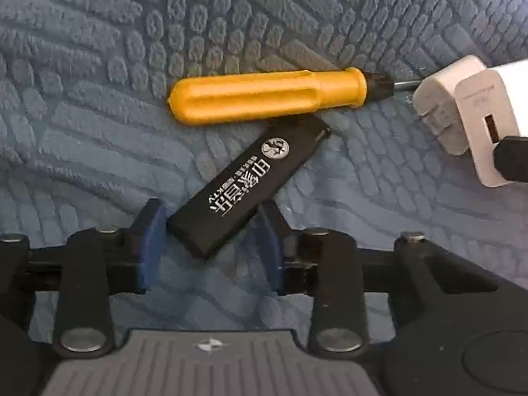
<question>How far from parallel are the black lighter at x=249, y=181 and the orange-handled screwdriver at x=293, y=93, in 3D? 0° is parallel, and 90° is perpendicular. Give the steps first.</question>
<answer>Ends: right x=316, y=113; left x=181, y=247
Axis, left to right (right, down, forward): (0.62, -0.65, 0.44)
Other ends: right x=418, y=81; left x=167, y=106
Other axis, left to right: (0.89, -0.18, 0.42)
Result: 31 deg</answer>
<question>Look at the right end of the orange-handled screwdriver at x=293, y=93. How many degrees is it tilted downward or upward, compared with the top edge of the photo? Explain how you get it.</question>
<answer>Ends: right x=418, y=81; left x=167, y=106
Result: 6 deg upward</answer>
